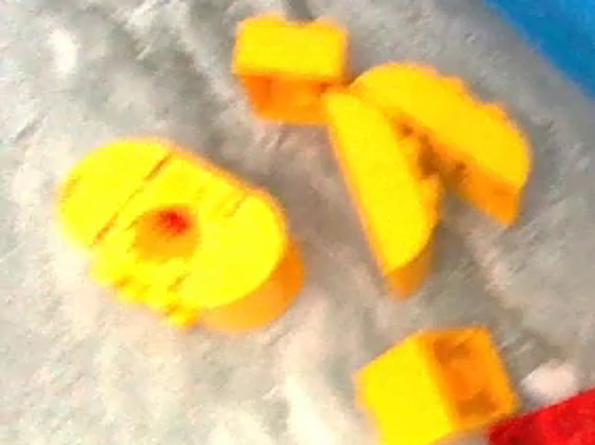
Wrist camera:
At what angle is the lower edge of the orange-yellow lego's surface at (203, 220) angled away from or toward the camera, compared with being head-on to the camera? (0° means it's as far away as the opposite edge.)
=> 22° toward the camera
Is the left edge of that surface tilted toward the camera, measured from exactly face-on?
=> nope
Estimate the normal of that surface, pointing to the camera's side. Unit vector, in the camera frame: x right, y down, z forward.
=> [-0.18, -0.36, -0.92]
